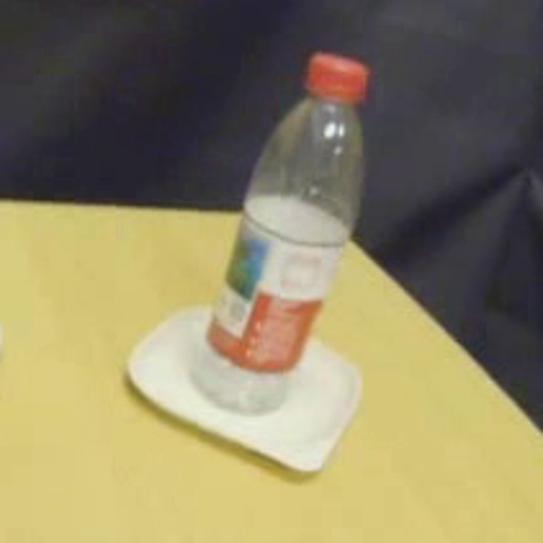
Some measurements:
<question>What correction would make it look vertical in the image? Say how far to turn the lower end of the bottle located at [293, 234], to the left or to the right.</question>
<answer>turn it 17° right</answer>
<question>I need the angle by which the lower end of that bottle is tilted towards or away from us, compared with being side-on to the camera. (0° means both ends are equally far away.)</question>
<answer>14° away</answer>
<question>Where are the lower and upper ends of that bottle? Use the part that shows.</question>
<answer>[230, 409] and [340, 55]</answer>
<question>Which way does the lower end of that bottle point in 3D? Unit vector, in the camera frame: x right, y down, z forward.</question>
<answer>(-0.28, 0.92, 0.28)</answer>
